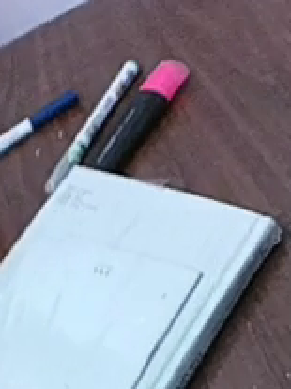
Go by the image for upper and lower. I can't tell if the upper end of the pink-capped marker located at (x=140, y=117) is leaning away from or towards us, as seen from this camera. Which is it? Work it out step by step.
Ends: upper (x=180, y=62); lower (x=102, y=173)
Axis, lower to upper (right, down, forward): (0.47, -0.78, 0.42)
Result: Away from us
